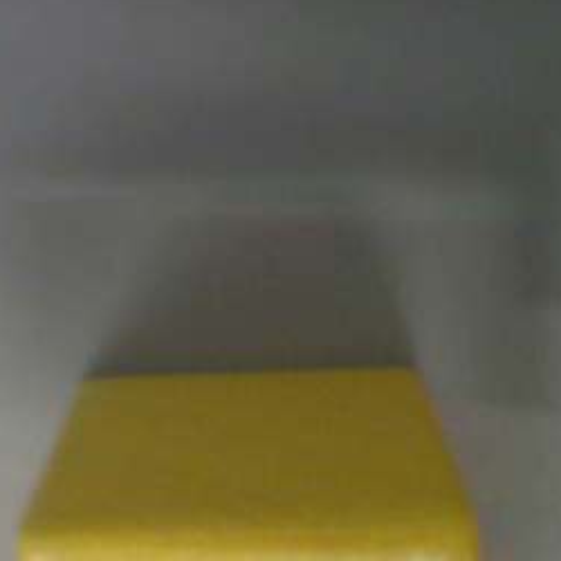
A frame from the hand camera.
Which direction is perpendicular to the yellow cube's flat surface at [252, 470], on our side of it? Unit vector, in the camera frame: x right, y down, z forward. (-0.04, -0.96, -0.27)
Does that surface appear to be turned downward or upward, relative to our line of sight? upward
